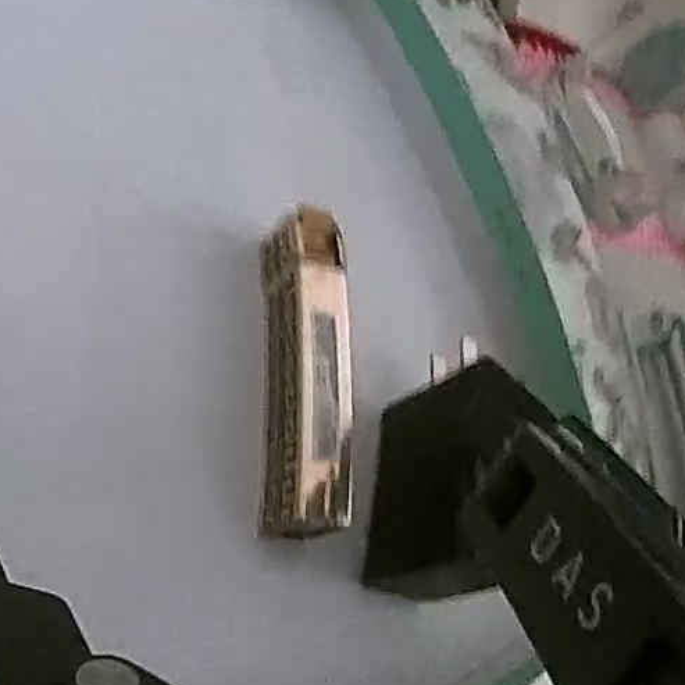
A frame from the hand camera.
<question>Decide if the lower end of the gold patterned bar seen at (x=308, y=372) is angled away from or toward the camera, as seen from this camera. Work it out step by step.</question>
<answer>Ends: lower (x=303, y=538); upper (x=299, y=206)
Axis, upper to lower (right, down, forward): x=0.05, y=0.93, z=-0.38
Result: toward</answer>
